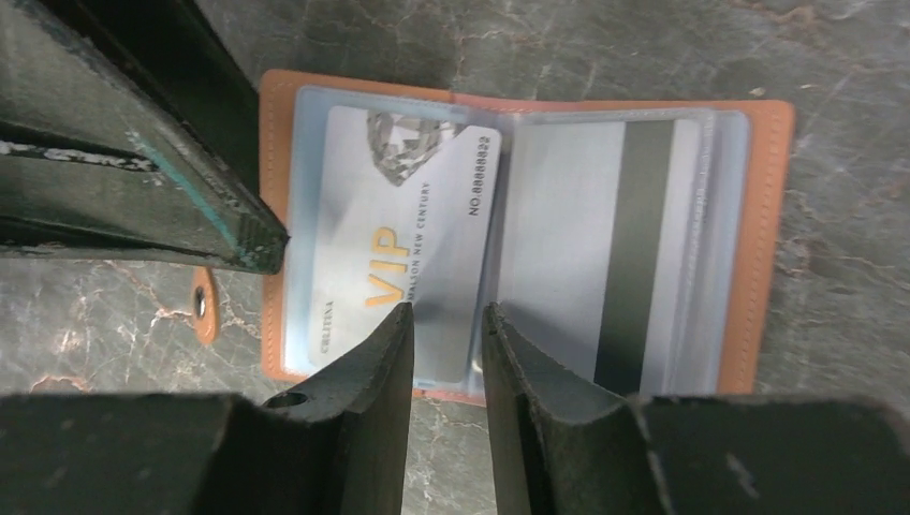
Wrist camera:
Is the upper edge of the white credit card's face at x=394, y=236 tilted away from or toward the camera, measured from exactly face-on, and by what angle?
7 deg toward the camera
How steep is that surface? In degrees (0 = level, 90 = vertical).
17 deg
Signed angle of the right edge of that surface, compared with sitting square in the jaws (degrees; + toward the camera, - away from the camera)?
2
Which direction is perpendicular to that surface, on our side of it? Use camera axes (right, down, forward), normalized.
(-0.02, 0.17, -0.99)
